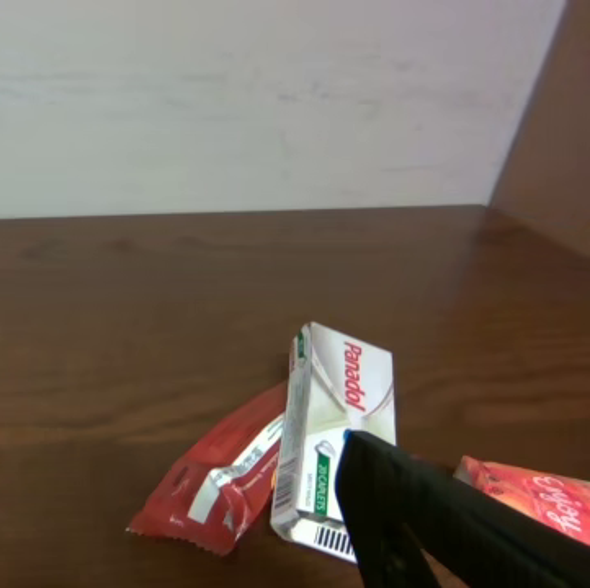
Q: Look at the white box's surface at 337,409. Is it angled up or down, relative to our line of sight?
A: up
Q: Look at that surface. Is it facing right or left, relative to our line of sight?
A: right
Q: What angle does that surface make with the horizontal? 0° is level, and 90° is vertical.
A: 20 deg
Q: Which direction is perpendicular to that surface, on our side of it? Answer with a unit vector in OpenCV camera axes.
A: x=0.44, y=-0.63, z=-0.64
